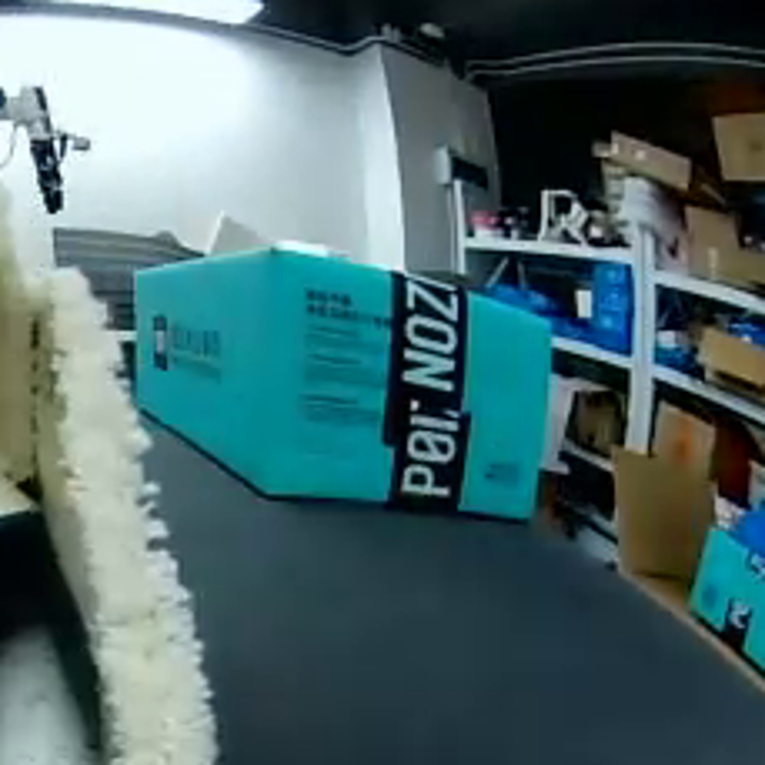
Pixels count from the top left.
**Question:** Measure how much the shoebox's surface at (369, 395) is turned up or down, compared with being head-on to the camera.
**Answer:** 11 degrees down.

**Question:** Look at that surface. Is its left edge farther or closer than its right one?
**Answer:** Closer.

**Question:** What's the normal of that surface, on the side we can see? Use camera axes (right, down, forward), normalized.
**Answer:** (0.51, 0.15, -0.85)

